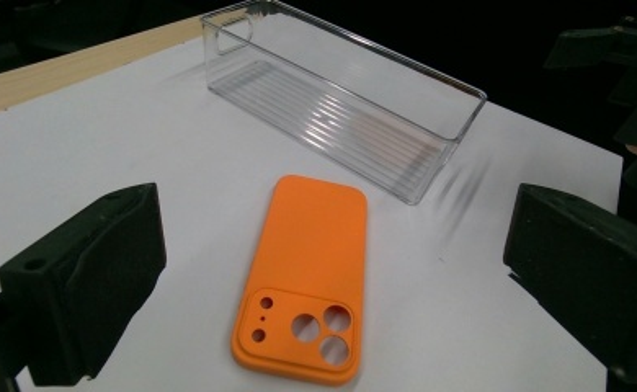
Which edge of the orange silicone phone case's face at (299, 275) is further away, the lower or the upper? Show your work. Normal (right, down, forward): (0.16, -0.68, -0.72)
Result: upper
